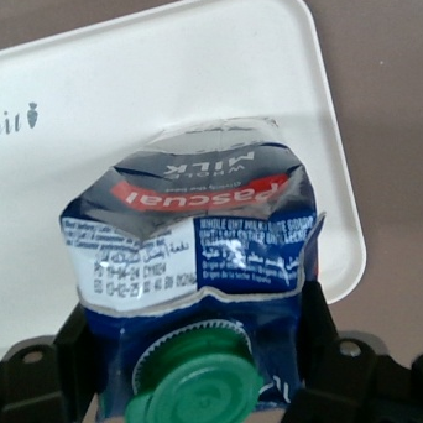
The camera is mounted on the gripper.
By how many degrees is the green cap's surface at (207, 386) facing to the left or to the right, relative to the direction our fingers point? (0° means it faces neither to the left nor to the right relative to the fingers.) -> 12 degrees right
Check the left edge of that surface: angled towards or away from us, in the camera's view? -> towards
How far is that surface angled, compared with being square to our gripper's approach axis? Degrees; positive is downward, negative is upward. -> 14
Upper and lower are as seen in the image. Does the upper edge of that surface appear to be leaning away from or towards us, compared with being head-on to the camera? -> towards
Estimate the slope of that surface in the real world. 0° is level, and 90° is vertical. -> 17 degrees
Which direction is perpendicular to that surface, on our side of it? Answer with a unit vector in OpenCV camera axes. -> (0.18, 0.49, -0.85)
